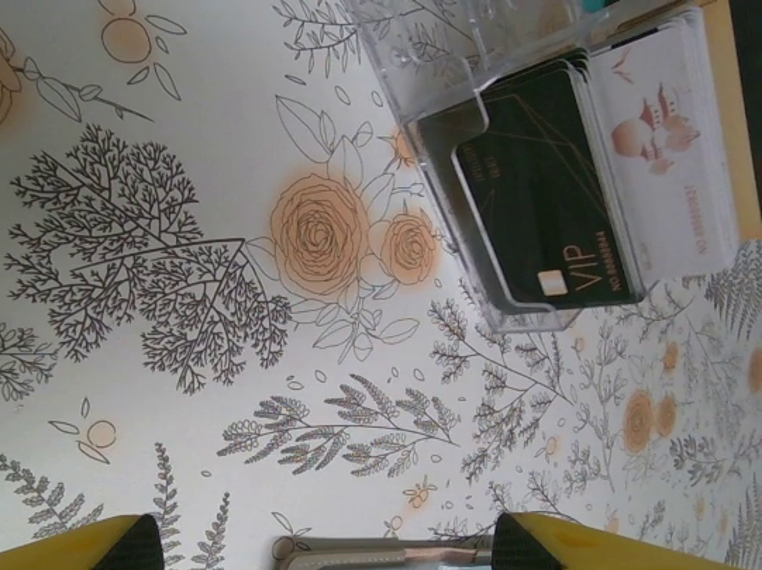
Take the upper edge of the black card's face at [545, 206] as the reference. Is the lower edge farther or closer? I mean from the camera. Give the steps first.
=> Normal (right, down, forward): [-0.48, 0.53, -0.70]
Result: farther
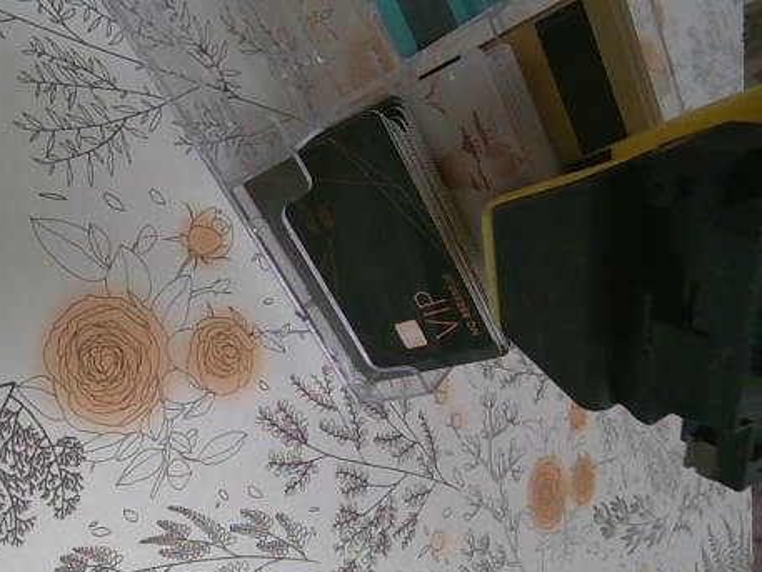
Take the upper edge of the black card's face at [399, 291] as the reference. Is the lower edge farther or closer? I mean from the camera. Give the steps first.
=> Normal (right, down, forward): [-0.23, 0.54, -0.81]
Result: farther
